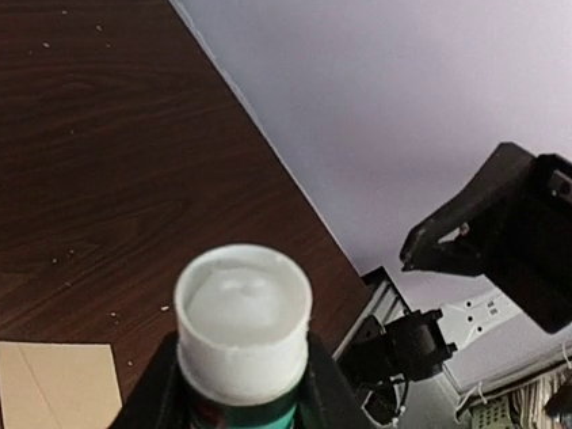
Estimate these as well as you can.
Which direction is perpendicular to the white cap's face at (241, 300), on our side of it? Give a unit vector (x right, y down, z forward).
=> [0.02, -0.65, -0.76]
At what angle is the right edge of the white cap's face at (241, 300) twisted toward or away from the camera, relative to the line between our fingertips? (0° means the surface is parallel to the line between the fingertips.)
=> 3° toward
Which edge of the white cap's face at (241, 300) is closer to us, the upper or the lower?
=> lower
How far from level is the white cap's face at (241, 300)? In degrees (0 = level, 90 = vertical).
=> 42°
